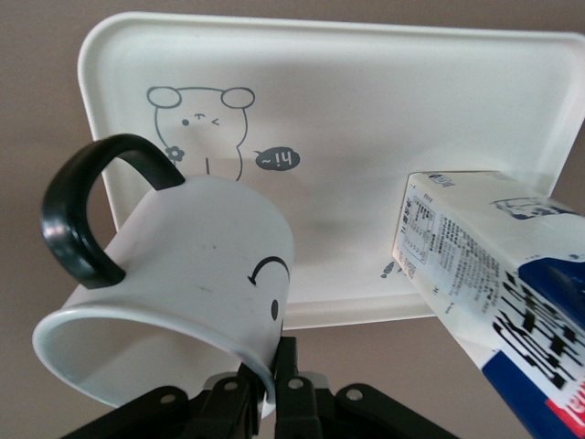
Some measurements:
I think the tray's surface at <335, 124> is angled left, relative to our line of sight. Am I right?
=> nope
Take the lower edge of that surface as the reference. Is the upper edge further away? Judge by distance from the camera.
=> nope
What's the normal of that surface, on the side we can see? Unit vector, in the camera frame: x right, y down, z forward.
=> x=0.14, y=0.49, z=-0.86
